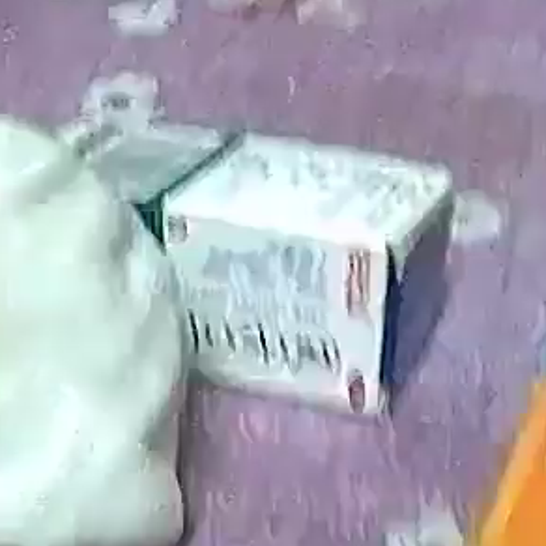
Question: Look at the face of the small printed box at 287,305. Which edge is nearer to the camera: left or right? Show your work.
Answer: Normal (right, down, forward): (-0.35, 0.40, -0.85)
Result: The right edge.

